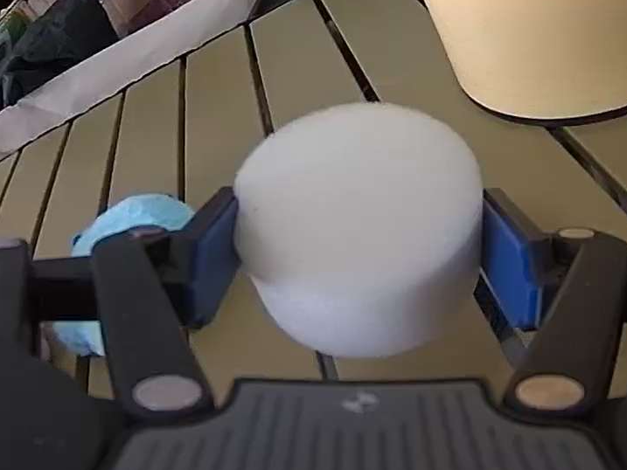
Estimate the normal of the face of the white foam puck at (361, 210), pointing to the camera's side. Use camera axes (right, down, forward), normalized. x=-0.16, y=-0.50, z=-0.85
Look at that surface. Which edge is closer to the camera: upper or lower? lower
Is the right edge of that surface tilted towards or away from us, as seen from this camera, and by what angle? 7° towards
